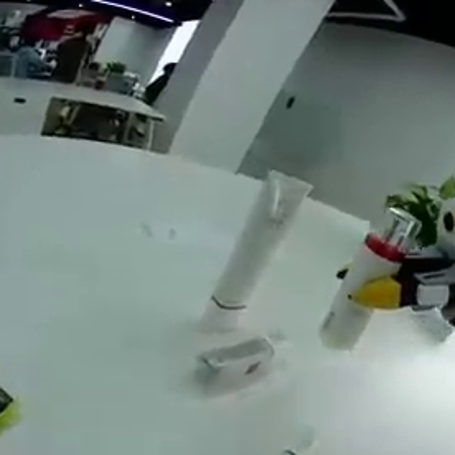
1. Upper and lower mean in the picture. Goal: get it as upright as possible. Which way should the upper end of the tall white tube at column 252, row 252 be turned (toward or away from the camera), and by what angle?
Turn it 1° toward the camera
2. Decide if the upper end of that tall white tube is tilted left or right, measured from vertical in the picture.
Right
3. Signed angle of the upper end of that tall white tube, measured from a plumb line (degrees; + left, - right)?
1
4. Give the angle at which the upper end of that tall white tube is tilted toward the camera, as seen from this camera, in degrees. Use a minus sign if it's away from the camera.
21
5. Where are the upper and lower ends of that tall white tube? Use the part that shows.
column 291, row 175 and column 215, row 331
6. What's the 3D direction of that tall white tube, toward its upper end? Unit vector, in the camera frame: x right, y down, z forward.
x=0.38, y=-0.87, z=-0.30
